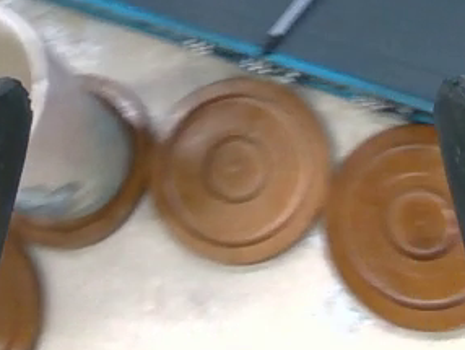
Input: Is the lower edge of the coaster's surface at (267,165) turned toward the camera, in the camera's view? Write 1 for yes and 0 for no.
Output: 1
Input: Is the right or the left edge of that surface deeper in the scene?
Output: Left.
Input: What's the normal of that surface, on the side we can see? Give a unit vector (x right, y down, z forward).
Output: x=-0.24, y=-0.19, z=-0.95
